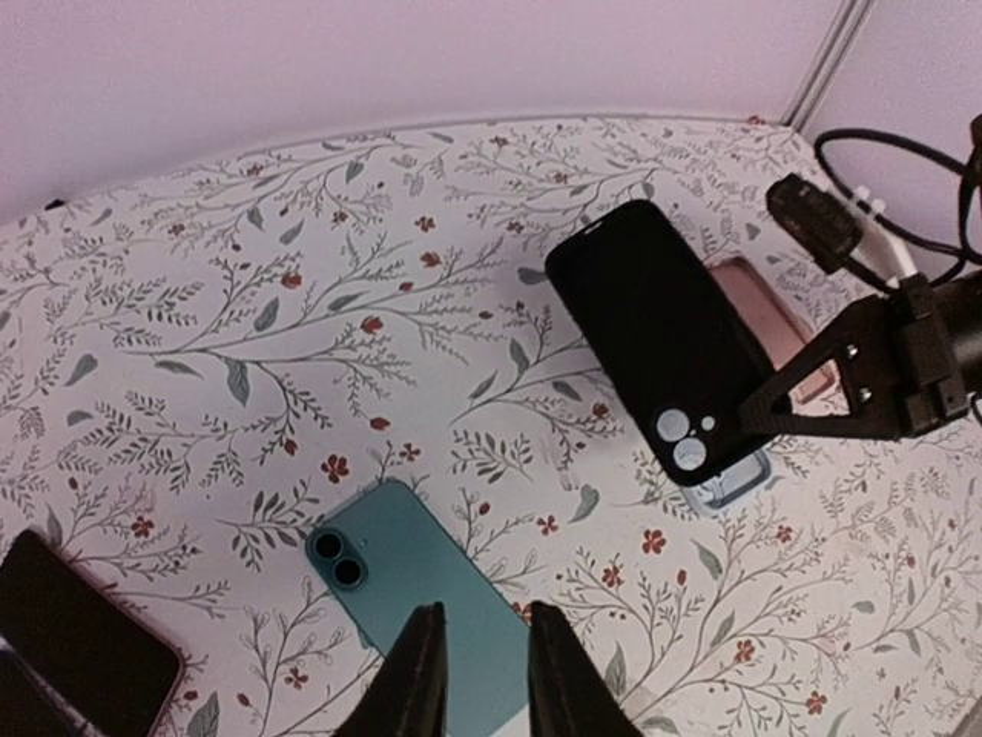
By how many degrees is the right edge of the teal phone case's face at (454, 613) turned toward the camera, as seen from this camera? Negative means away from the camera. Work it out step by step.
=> Normal (right, down, forward): (0.17, -0.48, -0.86)
Result: -6
